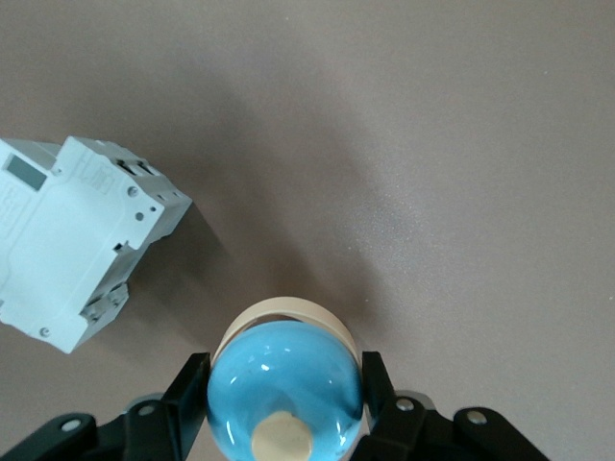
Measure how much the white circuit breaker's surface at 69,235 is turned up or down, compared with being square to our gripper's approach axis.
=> 2° down
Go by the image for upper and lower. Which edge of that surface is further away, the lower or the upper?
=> the lower edge
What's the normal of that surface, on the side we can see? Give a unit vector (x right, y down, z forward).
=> (0.01, 0.15, -0.99)
